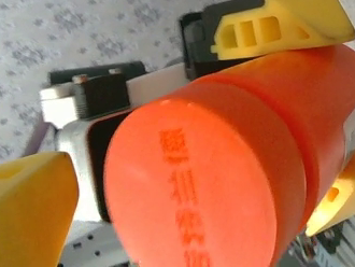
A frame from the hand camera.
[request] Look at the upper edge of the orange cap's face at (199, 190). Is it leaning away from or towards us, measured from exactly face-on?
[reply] towards
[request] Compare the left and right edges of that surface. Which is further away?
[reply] left
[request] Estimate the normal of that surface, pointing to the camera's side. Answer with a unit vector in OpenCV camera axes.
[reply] [-0.60, 0.29, -0.75]
